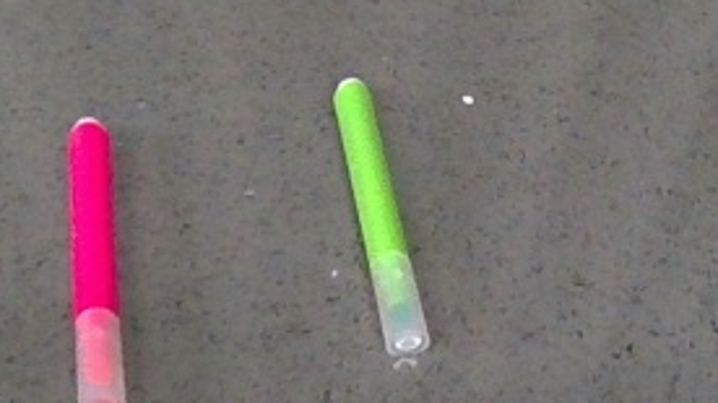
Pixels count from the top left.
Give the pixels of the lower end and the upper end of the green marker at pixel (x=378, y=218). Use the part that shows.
(x=410, y=355) and (x=347, y=79)
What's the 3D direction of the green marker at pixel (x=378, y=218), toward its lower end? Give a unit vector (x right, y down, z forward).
[0.16, 0.72, -0.67]
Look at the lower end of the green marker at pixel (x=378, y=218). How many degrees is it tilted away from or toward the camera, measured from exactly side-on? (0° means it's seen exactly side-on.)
Toward the camera by 42 degrees.
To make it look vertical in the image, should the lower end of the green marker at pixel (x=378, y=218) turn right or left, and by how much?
Turn it left by 13 degrees.
